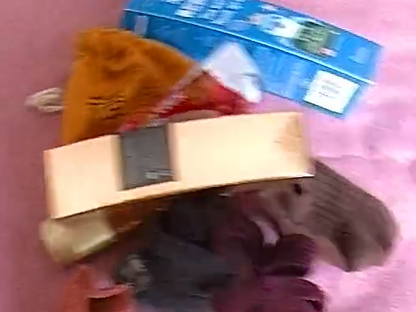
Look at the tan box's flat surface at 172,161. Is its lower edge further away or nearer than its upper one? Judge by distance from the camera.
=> Nearer
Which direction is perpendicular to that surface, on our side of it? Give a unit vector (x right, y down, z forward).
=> [0.11, -0.33, -0.94]
